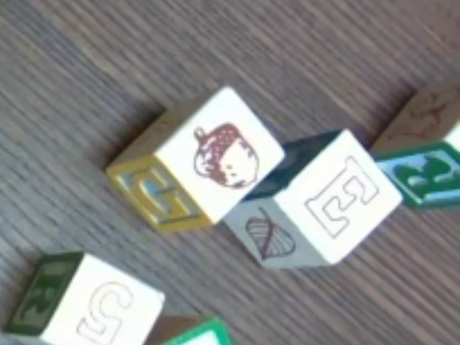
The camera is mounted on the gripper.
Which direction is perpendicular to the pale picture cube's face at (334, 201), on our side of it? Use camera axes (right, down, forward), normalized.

[0.58, -0.10, -0.81]

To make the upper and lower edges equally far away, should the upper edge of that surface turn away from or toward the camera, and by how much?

turn it 4 degrees toward the camera

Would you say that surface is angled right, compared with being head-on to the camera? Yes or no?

yes

